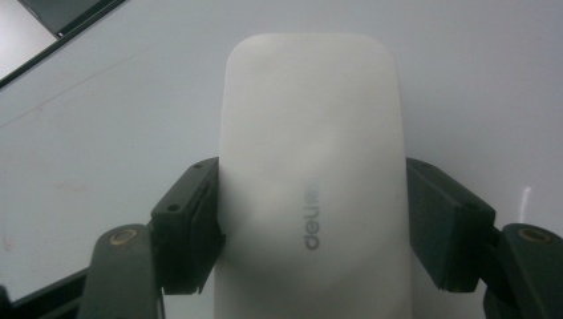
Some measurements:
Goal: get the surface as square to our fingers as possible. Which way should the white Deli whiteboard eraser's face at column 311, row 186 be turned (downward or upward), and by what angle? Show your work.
Normal (right, down, forward): x=-0.05, y=-0.20, z=-0.98
Fingers: x=0.00, y=-0.30, z=0.95
Result: turn it down by 29°
